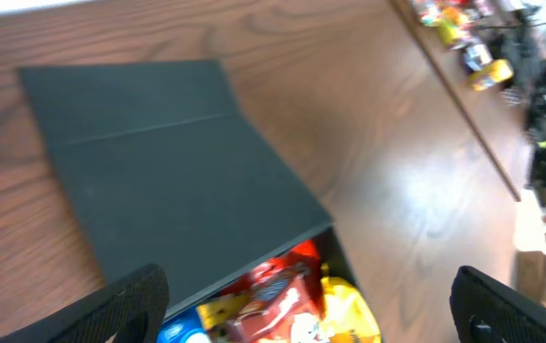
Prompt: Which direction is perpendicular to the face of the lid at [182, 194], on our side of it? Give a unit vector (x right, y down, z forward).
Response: x=0.20, y=-0.65, z=-0.74

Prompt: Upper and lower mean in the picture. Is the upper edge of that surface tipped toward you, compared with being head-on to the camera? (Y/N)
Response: N

